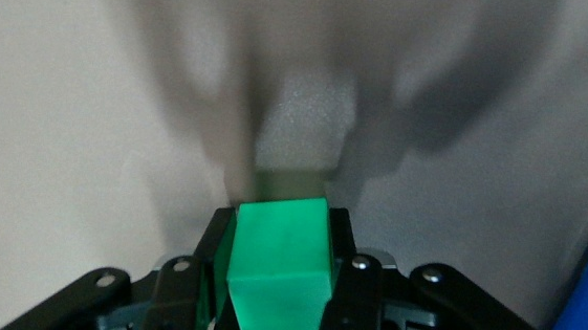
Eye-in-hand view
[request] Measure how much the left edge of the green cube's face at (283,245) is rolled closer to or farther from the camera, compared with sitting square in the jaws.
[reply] 4 degrees farther from the camera
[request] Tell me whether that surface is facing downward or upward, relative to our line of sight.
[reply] Upward
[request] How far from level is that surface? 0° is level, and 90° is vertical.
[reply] 89 degrees
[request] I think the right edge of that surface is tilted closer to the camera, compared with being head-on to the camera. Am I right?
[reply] Yes
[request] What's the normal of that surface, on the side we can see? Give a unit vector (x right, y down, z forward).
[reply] (-0.11, -0.76, -0.64)
